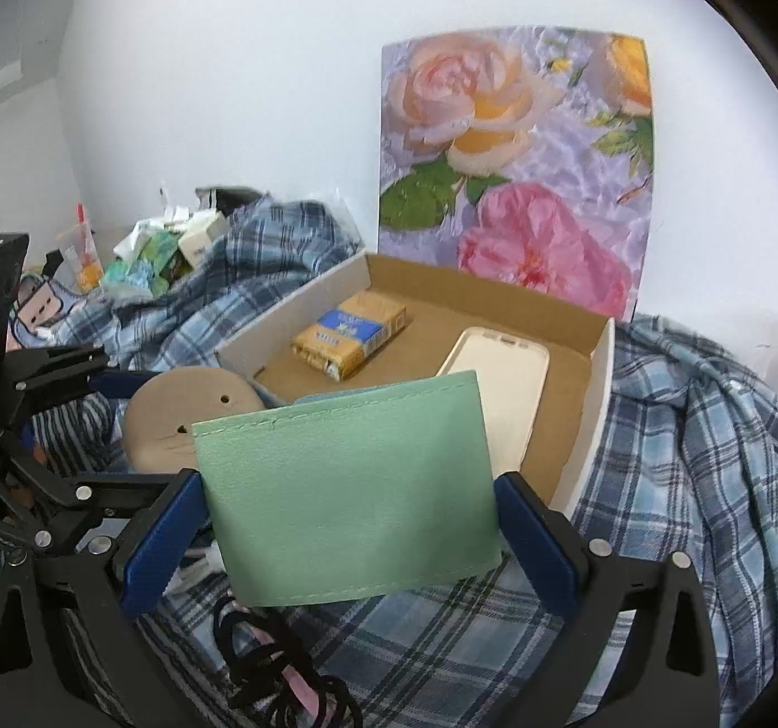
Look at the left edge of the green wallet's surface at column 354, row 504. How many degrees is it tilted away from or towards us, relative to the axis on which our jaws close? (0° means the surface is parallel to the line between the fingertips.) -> away by 4 degrees
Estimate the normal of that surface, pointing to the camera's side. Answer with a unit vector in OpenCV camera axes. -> x=0.06, y=-0.13, z=-0.99
